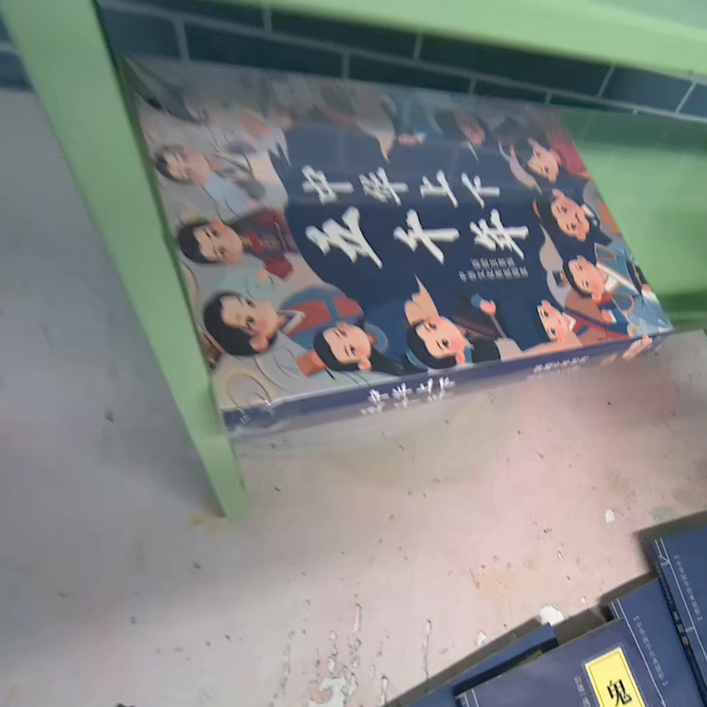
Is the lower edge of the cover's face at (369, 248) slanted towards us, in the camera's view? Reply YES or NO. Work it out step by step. Normal (right, down, forward): [0.09, -0.58, -0.81]
Result: YES
